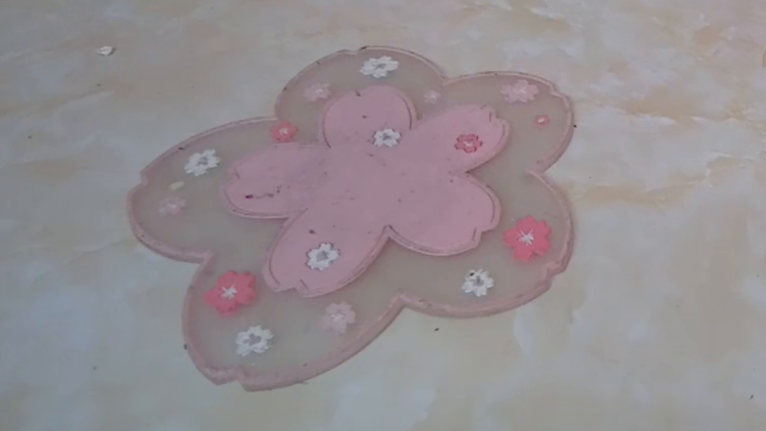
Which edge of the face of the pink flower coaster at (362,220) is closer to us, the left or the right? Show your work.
Normal (right, down, forward): x=-0.22, y=-0.70, z=-0.68
Result: the right edge
